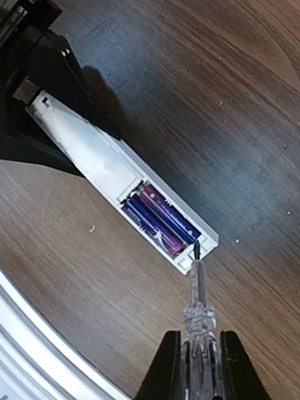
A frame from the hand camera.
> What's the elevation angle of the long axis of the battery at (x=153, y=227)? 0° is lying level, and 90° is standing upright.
3 degrees
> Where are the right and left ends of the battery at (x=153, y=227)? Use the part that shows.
(x=180, y=252) and (x=126, y=201)
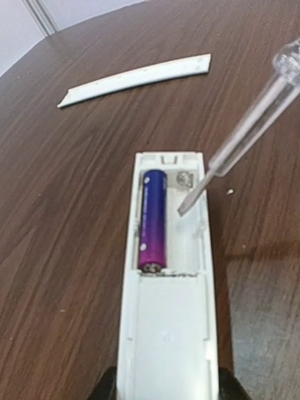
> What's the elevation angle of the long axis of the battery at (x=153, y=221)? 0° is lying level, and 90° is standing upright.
0 degrees
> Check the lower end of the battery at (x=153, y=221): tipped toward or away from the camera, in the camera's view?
Toward
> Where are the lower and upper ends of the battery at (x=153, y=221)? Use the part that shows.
(x=151, y=273) and (x=155, y=170)
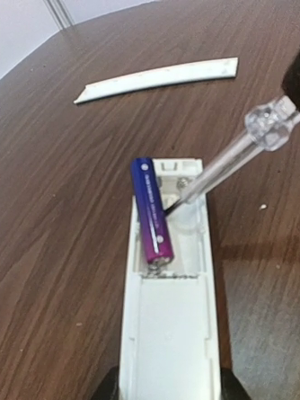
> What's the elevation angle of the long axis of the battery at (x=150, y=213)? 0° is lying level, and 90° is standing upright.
8 degrees
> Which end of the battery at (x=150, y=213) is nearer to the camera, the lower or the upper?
Lower
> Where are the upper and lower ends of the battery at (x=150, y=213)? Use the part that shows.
(x=139, y=158) and (x=162, y=268)
